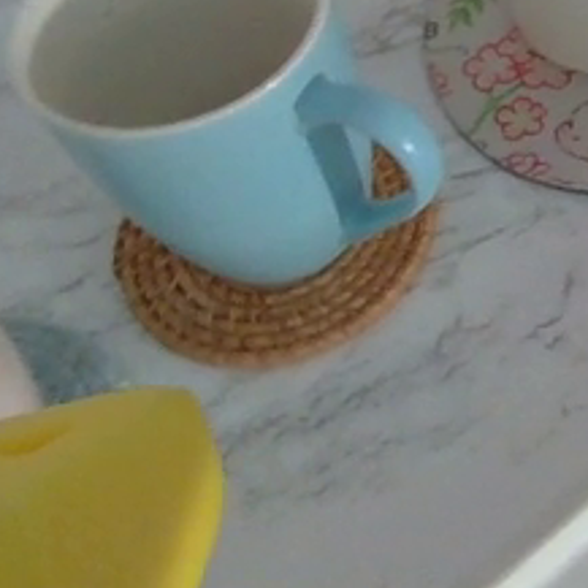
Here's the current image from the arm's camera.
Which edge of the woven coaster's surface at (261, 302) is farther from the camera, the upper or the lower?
upper
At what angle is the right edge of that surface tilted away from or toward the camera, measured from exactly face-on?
21° toward
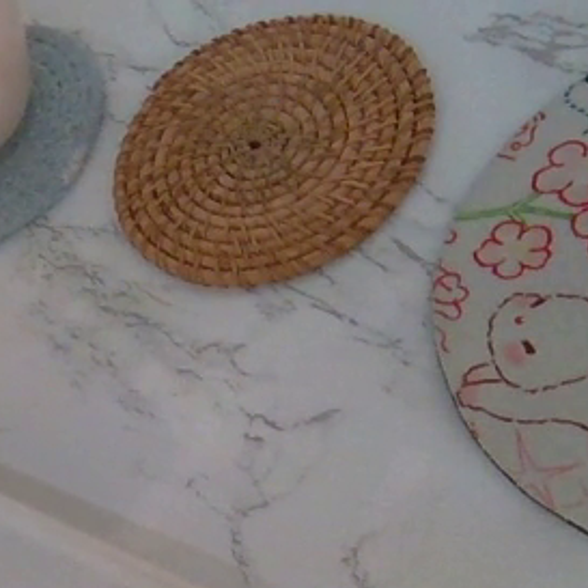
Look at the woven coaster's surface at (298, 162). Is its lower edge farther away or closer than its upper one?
closer
